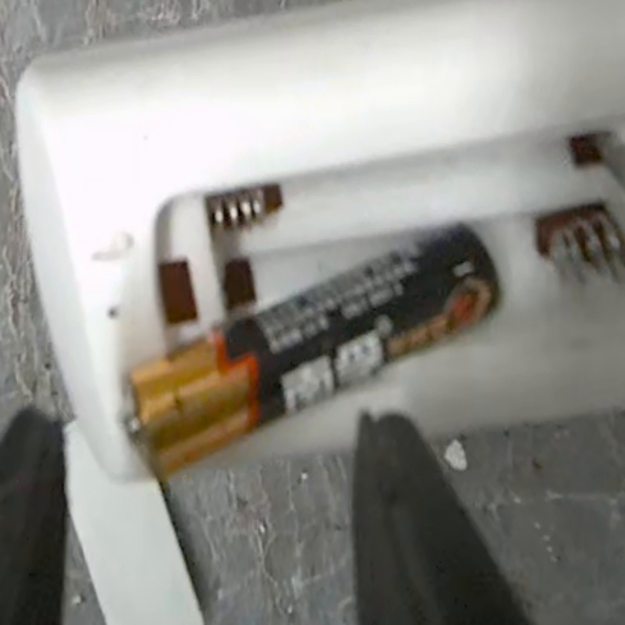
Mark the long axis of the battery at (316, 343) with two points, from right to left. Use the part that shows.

(491, 259) and (134, 430)

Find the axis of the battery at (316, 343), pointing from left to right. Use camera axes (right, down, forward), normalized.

x=0.91, y=-0.39, z=0.14

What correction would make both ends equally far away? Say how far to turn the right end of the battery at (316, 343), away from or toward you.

turn it toward me by 8 degrees

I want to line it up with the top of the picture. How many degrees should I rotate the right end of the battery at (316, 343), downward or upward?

turn it downward by 26 degrees

